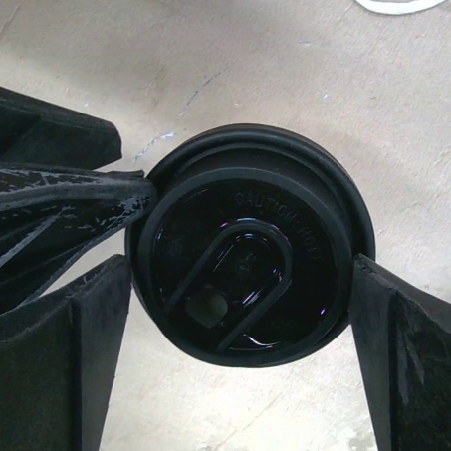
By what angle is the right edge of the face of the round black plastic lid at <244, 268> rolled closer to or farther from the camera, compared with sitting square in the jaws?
4 degrees closer to the camera
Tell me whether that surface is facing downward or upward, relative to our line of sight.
downward
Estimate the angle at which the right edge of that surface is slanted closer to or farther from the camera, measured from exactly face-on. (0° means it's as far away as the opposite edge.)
4 degrees closer to the camera
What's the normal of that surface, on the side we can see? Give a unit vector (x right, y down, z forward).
[-0.10, 0.26, -0.96]
